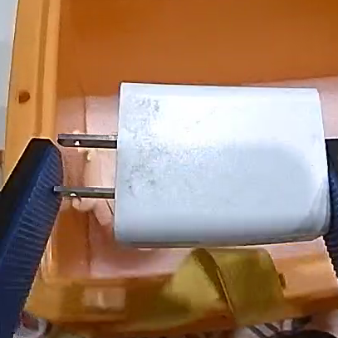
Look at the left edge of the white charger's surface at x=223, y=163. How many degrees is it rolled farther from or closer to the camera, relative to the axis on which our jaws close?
3° closer

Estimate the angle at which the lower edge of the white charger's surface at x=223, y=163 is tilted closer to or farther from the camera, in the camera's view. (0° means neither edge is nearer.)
7° closer

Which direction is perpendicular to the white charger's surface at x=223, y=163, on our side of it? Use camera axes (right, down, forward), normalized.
(0.04, -0.11, -0.99)

